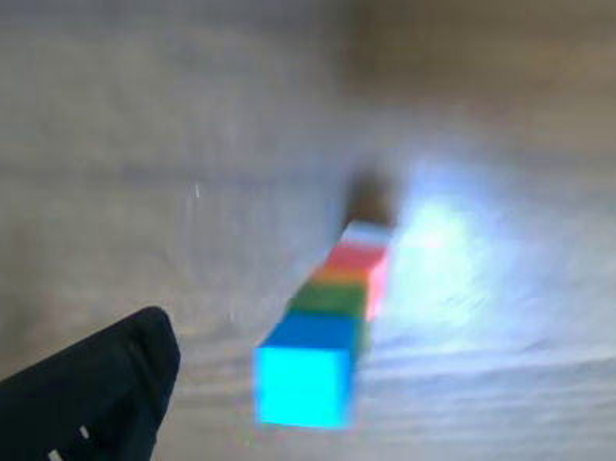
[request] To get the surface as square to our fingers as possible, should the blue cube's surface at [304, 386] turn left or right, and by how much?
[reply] turn it 7° right
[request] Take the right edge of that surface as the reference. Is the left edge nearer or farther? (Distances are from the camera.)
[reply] farther
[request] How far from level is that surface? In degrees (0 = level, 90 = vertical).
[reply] 8°
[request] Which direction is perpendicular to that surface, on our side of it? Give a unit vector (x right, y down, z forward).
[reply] (-0.33, 0.07, -0.94)
